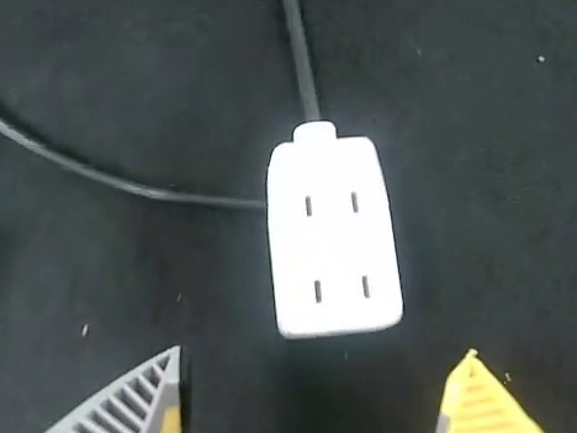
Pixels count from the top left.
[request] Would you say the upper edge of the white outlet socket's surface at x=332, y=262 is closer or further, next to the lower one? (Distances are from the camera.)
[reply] Further.
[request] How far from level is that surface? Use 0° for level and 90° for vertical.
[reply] 5 degrees.
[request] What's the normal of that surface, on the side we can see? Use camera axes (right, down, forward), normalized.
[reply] x=0.07, y=-0.25, z=-0.97
